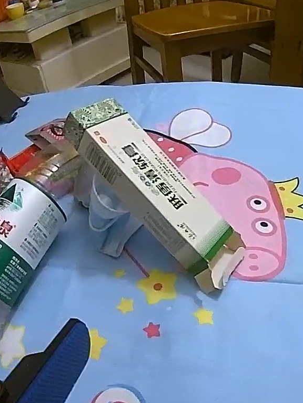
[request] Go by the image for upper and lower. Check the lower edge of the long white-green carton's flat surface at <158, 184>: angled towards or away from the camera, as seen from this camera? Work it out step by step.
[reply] Normal (right, down, forward): x=0.44, y=-0.52, z=-0.73
Result: Towards the camera.
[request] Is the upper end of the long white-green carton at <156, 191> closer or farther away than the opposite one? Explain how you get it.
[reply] Ends: upper <80, 104>; lower <234, 277>
Axis, lower to upper (right, down, forward): x=-0.66, y=-0.74, z=0.12
Result: Farther away.
